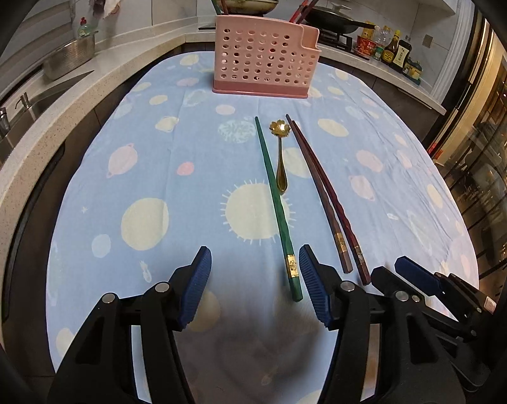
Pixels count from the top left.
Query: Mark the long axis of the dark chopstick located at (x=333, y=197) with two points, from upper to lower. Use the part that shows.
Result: (x=288, y=114) and (x=367, y=284)
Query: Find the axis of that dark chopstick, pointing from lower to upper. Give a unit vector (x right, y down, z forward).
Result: [-0.21, -0.84, 0.51]
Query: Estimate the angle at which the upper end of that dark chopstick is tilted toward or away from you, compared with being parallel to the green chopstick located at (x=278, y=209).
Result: toward by 3°
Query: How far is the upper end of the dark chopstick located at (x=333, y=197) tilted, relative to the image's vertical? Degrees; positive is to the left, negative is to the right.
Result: 25
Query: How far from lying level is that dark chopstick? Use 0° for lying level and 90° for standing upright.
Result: 0°
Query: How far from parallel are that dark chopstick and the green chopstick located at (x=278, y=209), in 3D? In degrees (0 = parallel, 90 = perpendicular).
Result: 5°
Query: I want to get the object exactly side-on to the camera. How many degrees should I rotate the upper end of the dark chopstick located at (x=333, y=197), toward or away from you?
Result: turn it toward me by 30°
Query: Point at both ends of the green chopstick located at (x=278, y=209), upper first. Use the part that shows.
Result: (x=255, y=116) and (x=298, y=301)
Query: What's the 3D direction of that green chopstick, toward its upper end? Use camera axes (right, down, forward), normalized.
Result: [-0.13, -0.84, 0.53]
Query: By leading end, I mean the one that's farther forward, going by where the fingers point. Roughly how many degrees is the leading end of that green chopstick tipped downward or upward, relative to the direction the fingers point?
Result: up by 41°
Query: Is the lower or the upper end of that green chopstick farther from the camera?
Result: upper
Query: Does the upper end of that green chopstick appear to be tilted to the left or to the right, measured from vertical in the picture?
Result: left
